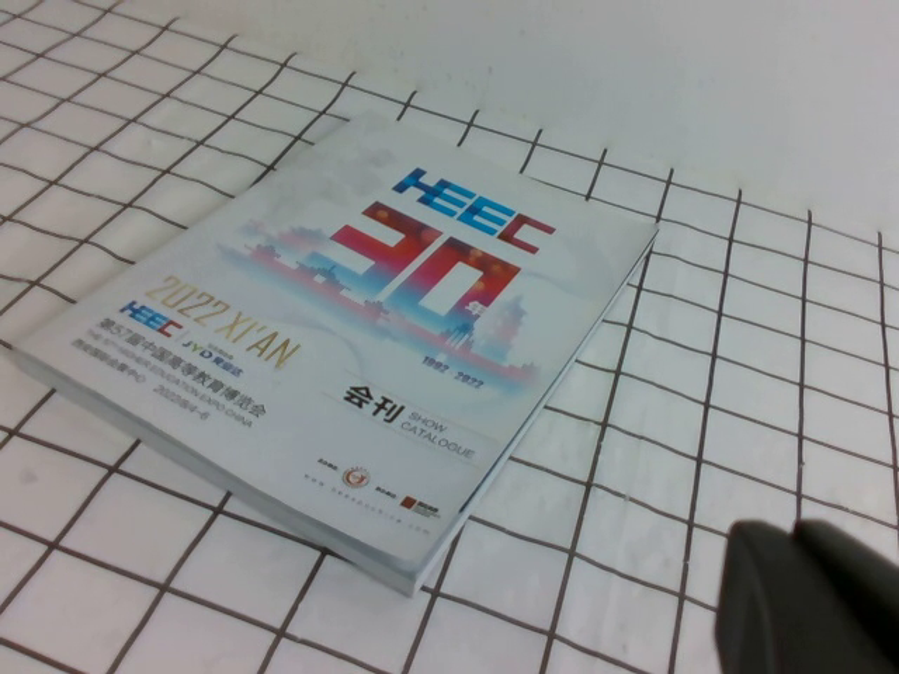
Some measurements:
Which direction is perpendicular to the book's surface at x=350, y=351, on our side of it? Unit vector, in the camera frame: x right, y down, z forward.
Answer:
[0.15, -0.72, -0.67]
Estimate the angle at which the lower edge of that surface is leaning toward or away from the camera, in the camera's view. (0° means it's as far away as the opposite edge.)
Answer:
toward by 46 degrees
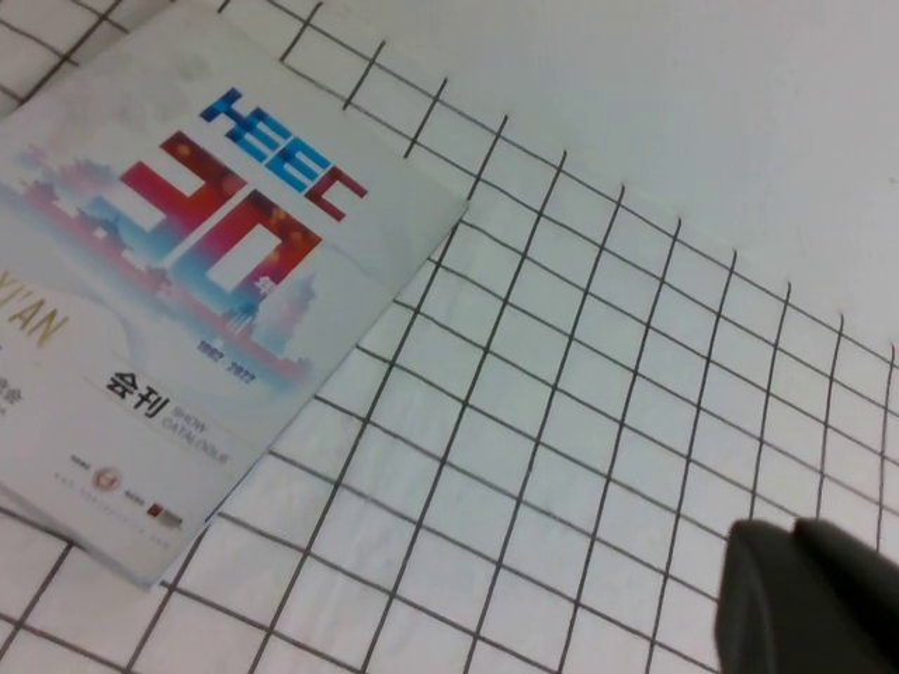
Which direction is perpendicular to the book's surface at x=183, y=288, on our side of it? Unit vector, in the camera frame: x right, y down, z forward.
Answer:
[0.38, -0.45, -0.81]
